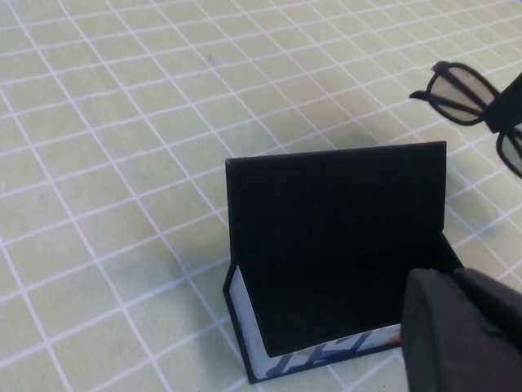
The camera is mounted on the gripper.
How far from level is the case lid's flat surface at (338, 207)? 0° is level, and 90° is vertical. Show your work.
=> Normal (right, down, forward): [0.34, 0.18, -0.92]
Up: [0.20, -0.65, -0.73]
Result: 51 degrees
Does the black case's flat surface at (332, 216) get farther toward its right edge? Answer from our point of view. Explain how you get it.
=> Normal (right, down, forward): [0.33, 0.17, -0.93]
Result: yes
